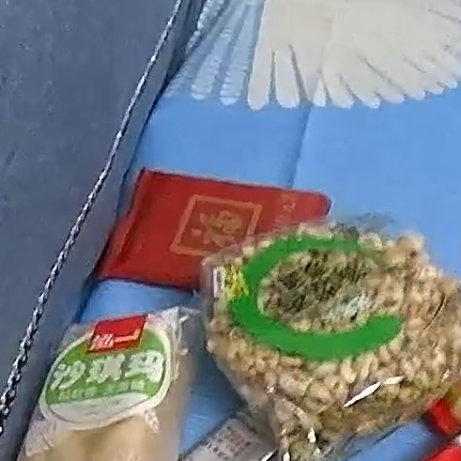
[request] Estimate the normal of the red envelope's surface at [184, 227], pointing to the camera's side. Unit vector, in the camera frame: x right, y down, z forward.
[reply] x=-0.06, y=-0.71, z=-0.70
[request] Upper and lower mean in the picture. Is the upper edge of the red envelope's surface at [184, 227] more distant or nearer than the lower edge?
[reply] more distant
